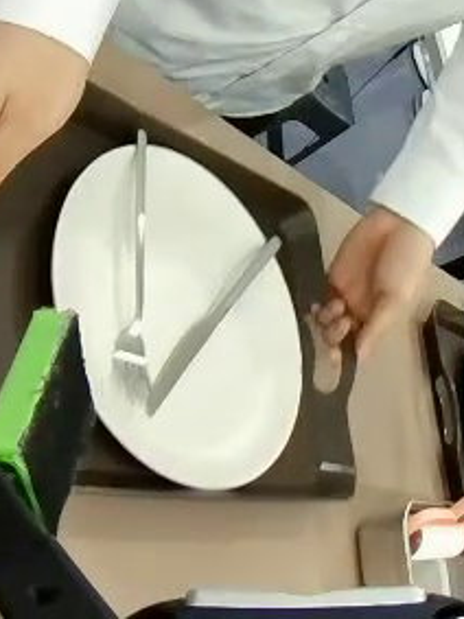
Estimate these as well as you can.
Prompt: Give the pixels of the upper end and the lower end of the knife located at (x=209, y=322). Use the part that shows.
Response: (x=277, y=235) and (x=141, y=408)

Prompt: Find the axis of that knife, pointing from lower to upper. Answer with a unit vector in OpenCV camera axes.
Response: [0.44, -0.58, 0.69]

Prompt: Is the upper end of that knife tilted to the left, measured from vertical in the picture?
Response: no

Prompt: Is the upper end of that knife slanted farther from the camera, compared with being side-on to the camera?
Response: yes

